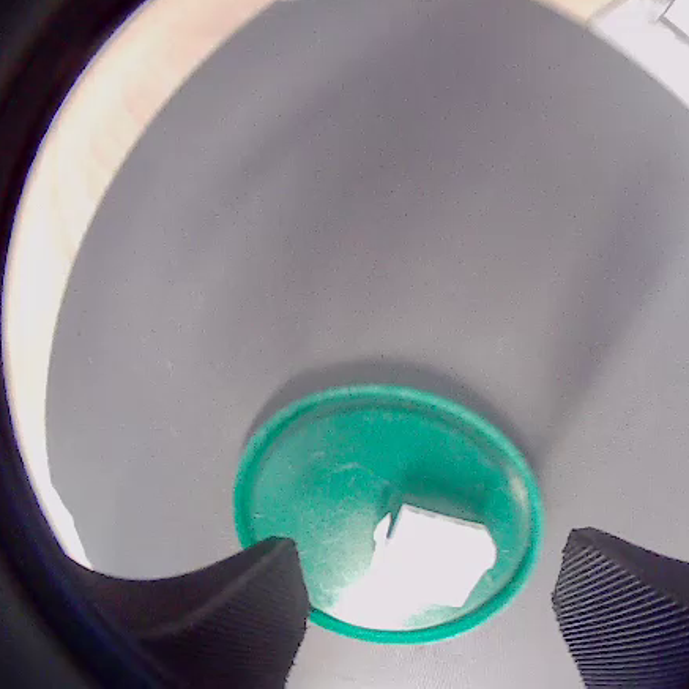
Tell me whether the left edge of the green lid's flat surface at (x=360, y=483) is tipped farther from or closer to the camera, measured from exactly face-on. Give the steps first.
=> Normal (right, down, forward): x=-0.18, y=0.01, z=-0.98
Result: farther
